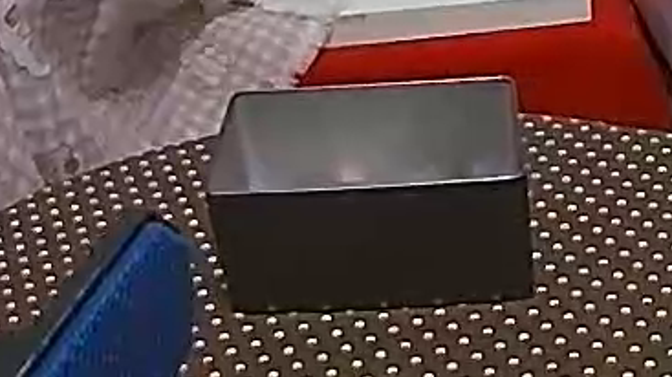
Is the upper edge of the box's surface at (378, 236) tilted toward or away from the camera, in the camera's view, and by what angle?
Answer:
Toward by 36 deg.
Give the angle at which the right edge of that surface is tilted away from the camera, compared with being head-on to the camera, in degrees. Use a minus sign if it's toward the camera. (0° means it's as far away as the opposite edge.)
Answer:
-2
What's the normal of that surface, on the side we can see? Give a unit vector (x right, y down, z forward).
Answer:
[-0.07, 0.55, -0.83]
